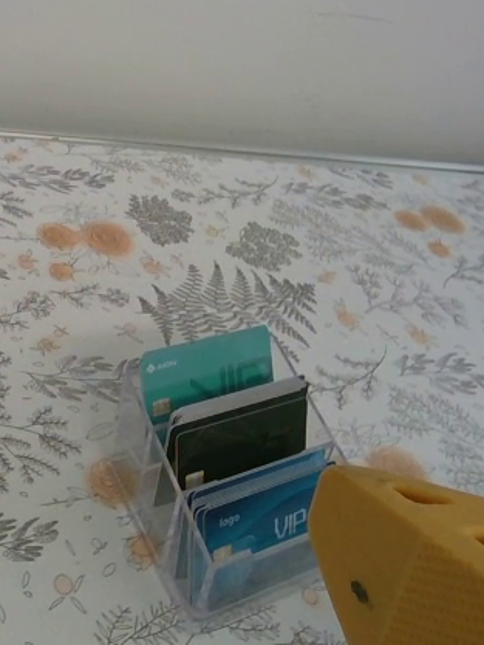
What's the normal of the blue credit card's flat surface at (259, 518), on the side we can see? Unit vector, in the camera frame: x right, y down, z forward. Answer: (0.67, 0.12, -0.73)
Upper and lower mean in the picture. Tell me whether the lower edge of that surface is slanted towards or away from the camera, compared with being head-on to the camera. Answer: Away
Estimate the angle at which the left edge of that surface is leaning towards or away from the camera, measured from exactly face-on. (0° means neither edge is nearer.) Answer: 46° towards
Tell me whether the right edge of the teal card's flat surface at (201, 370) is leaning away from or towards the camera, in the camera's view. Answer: Away
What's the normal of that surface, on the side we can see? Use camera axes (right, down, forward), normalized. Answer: (0.66, -0.01, -0.75)
